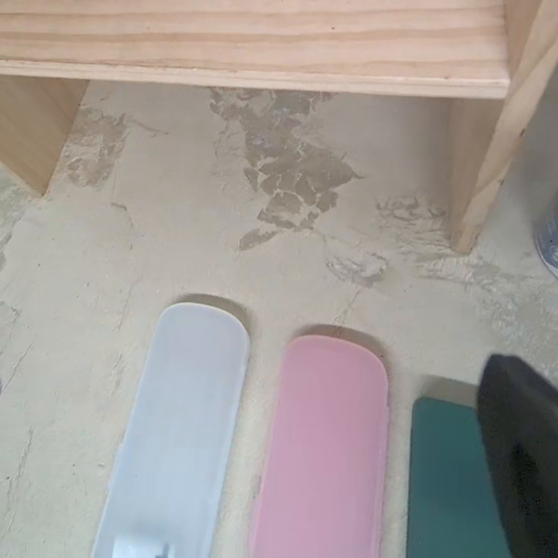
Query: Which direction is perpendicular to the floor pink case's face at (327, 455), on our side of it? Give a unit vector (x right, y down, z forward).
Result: (-0.13, -0.20, -0.97)
